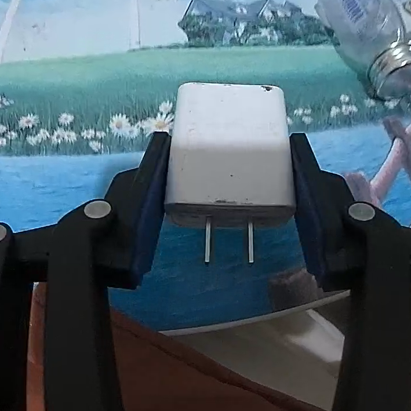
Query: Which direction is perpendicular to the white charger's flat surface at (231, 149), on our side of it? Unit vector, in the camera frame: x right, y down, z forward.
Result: [0.01, -0.32, -0.95]
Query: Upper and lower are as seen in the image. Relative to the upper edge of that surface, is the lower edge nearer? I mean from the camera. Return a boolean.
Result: true
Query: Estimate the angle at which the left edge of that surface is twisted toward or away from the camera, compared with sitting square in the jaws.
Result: toward by 3°
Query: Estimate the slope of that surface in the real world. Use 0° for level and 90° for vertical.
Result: 2°
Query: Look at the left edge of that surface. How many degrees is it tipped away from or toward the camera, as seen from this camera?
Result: toward by 4°
